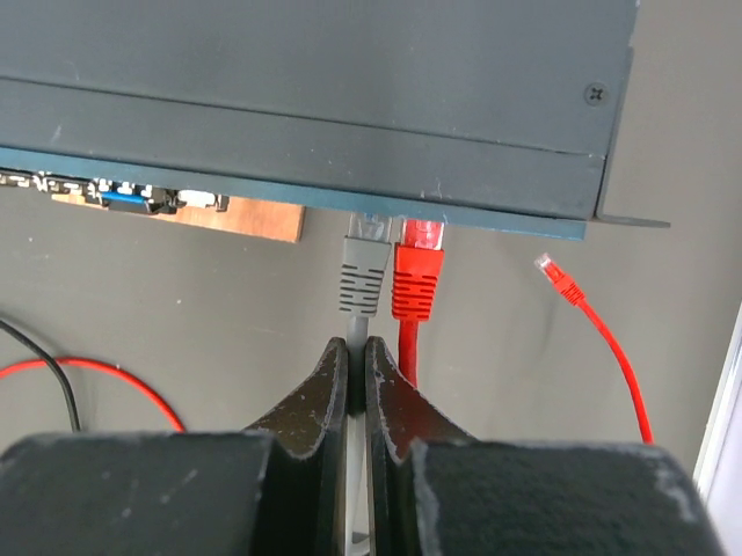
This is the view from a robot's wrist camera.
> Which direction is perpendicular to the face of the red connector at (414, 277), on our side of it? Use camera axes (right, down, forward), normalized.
(0.06, 0.30, -0.95)
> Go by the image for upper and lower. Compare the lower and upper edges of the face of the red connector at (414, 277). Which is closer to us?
upper
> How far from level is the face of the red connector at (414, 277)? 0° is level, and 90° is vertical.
12 degrees
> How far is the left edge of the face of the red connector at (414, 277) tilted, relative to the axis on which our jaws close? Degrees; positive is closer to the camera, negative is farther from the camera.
3
